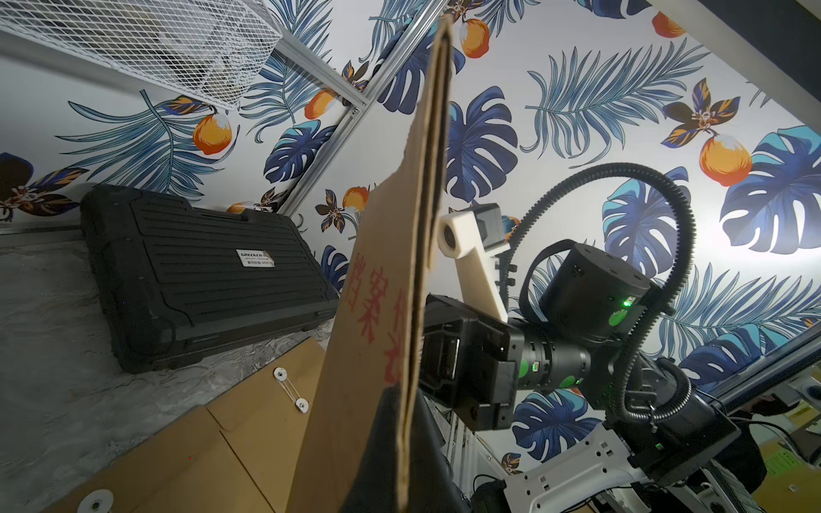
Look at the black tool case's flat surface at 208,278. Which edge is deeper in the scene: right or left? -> the right edge
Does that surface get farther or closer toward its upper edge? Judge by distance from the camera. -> farther
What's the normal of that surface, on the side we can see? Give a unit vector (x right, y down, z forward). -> x=0.68, y=-0.67, z=-0.29
